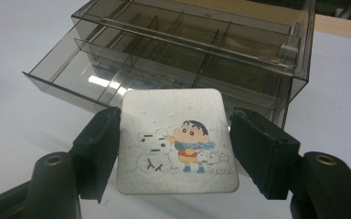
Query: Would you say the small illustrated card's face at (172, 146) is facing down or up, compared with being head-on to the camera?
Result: Up.
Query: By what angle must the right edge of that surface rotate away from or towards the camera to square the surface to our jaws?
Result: Turn it away from the camera by 2°.
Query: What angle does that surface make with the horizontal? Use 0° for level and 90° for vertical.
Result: 7°.
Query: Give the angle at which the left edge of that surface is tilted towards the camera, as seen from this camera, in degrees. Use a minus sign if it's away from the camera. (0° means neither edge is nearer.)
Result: 3
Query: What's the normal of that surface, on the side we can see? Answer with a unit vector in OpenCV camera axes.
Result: x=0.06, y=-0.44, z=-0.89
